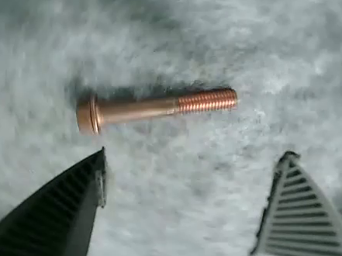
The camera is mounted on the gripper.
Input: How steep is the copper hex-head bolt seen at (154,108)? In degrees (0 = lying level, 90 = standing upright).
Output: 3°.
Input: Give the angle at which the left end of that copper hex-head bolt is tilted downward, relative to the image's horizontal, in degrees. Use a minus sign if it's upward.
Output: 7
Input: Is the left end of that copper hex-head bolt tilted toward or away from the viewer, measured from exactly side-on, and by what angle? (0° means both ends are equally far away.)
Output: Toward by 2°.
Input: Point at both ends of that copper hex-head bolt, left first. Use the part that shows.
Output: (77,117) and (237,98)
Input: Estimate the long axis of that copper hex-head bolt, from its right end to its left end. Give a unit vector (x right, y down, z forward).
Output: (-0.99, 0.12, -0.07)
